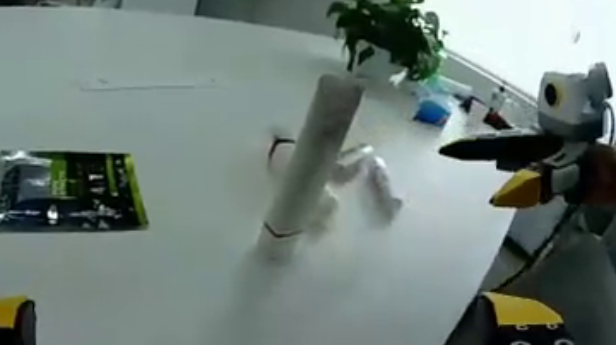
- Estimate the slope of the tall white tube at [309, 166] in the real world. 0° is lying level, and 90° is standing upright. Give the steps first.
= Ends: lower [270, 254]; upper [346, 76]
Axis, upper to lower (right, down, forward): (-0.35, 0.81, 0.48)
Up: (0.35, -0.80, -0.48)
Result: 90 deg
